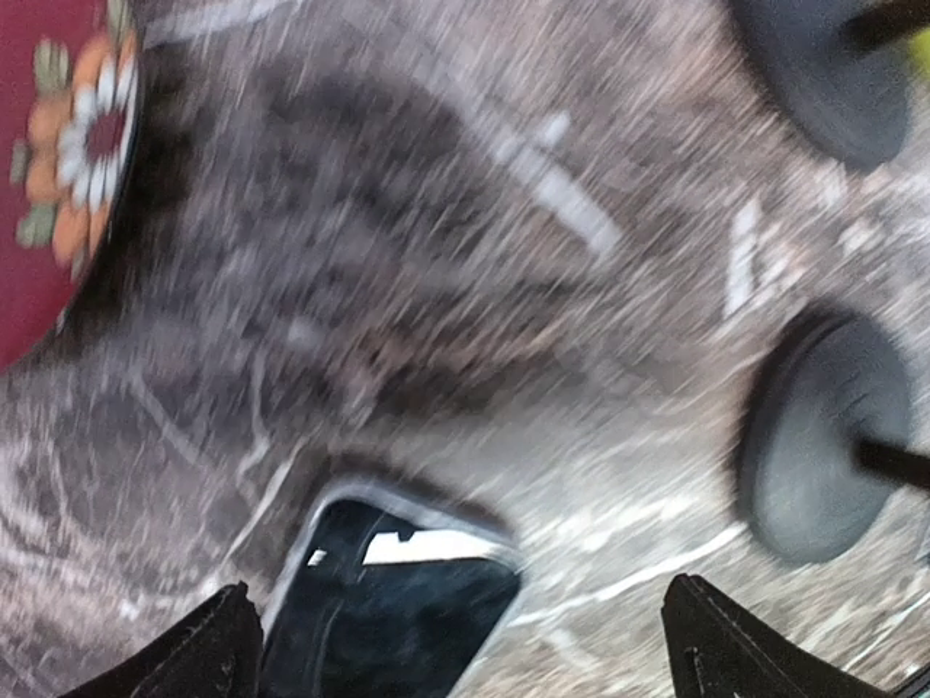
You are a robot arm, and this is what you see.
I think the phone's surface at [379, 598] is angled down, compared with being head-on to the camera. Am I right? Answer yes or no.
yes
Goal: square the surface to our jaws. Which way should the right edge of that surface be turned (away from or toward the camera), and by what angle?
turn it 5° toward the camera
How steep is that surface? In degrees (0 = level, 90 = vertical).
2°
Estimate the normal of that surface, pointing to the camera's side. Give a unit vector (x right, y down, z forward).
x=0.10, y=0.11, z=-0.99
